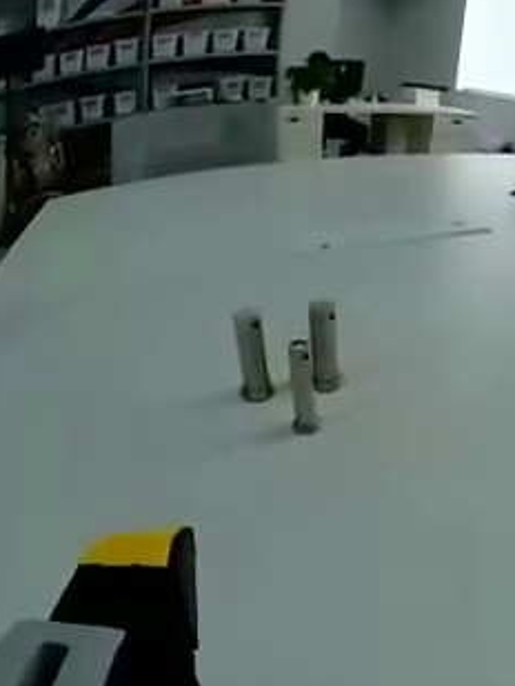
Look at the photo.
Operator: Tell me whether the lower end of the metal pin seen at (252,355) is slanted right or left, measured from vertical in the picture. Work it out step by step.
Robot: Ends: lower (259,401); upper (246,309)
Result: Right
